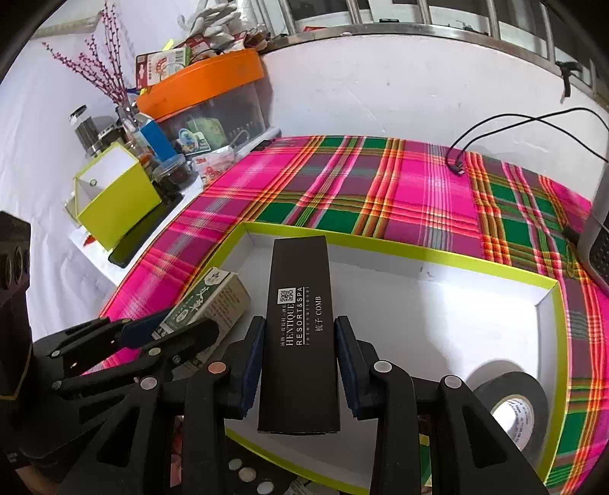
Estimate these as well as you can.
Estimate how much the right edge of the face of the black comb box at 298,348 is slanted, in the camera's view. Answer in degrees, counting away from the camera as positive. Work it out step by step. Normal (right, down, forward): [-0.12, -0.70, -0.70]
Result: -9
